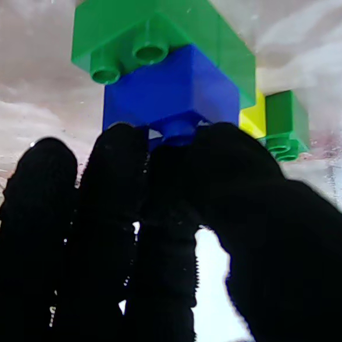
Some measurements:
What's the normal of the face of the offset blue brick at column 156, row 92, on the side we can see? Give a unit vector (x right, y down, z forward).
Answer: [-0.40, -0.21, -0.89]
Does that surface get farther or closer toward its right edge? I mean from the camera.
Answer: Closer
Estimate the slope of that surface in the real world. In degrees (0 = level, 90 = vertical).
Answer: 87 degrees
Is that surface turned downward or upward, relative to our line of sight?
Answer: Up
